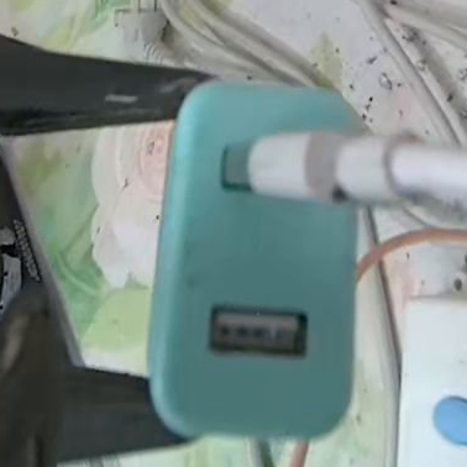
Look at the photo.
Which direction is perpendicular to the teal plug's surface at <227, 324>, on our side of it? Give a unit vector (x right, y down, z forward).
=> [0.13, 0.15, -0.98]
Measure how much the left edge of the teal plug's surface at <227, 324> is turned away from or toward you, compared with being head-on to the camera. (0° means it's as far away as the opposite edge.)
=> 8° toward.
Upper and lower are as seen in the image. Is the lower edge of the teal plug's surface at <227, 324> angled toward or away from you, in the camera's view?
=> Away.
